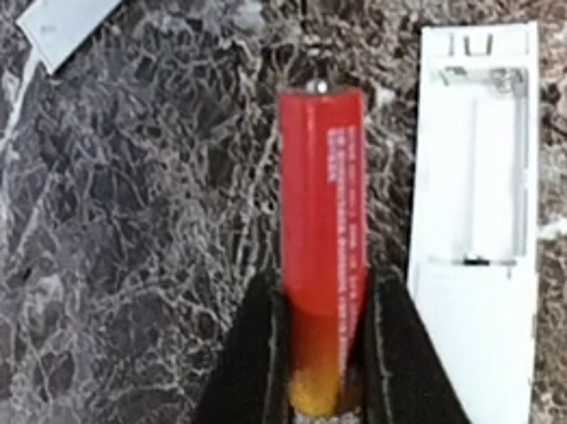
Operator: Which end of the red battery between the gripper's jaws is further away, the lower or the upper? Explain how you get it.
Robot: Ends: upper [325, 85]; lower [323, 416]
Axis, lower to upper (right, down, forward): x=0.00, y=-0.98, z=-0.21
Result: Lower
